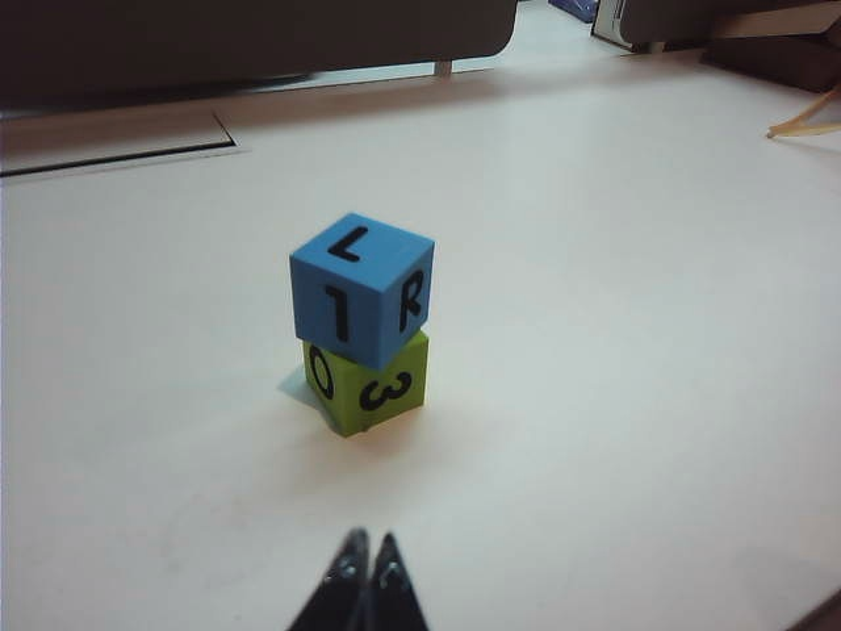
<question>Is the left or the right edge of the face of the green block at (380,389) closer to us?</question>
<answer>left</answer>
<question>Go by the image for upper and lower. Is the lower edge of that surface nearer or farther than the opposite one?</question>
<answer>farther</answer>
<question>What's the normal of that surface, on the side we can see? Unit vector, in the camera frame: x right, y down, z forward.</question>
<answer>(0.51, 0.53, -0.67)</answer>
